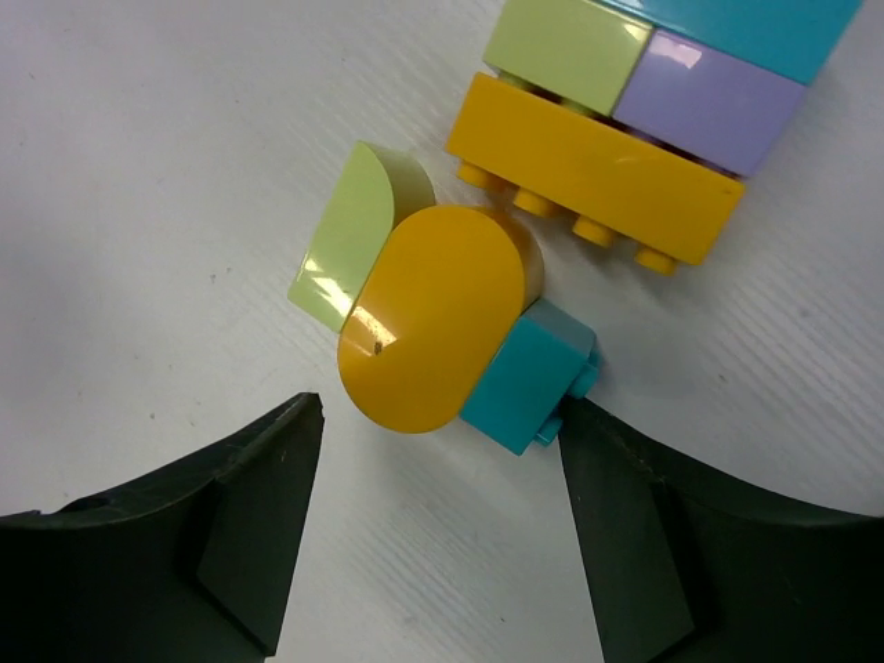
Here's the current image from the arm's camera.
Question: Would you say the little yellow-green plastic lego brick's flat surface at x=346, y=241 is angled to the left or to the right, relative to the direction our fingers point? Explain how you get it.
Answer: Normal (right, down, forward): [-0.30, 0.18, -0.94]
Fingers: [0.00, -0.76, 0.65]
Result: left

